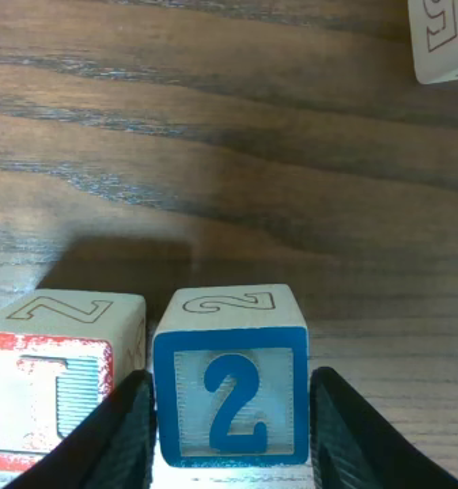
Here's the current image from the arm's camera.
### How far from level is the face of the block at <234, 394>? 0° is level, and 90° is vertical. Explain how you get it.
Normal (right, down, forward): (-0.02, 0.04, -1.00)
Up: (-0.02, 0.16, -0.99)
Result: 7 degrees

